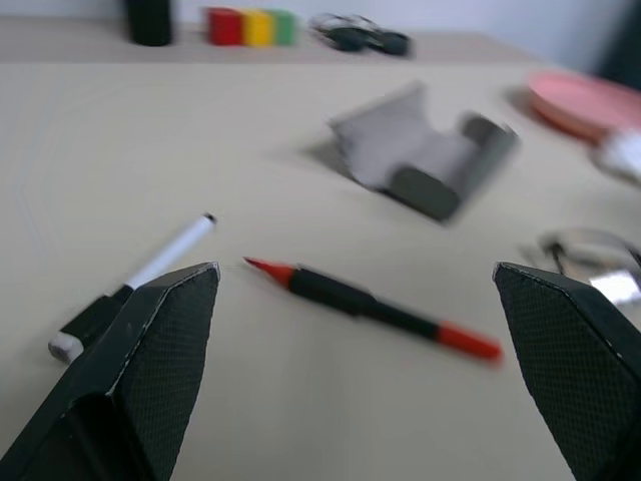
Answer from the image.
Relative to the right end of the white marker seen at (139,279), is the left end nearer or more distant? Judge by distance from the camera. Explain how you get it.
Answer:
Ends: left (50,353); right (214,217)
Axis, right to left (right, down, forward): (-0.35, 0.51, -0.79)
Result: nearer
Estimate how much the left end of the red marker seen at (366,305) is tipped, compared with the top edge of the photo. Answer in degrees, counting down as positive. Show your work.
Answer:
Ends: left (244,260); right (501,355)
Result: -20
